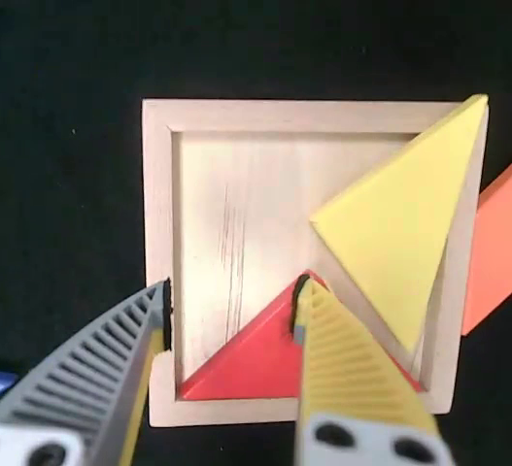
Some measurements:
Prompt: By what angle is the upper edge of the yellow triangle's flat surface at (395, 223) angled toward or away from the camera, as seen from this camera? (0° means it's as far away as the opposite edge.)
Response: 15° toward

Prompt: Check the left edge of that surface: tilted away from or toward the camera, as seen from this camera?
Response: Toward

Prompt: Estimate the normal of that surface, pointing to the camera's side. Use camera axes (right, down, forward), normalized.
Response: [0.14, 0.26, -0.96]

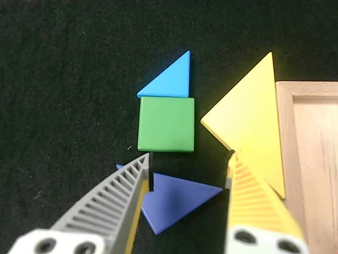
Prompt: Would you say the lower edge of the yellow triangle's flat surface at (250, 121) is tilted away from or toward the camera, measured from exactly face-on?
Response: Toward

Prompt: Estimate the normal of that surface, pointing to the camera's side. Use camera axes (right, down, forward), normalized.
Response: [-0.03, -0.20, -0.98]

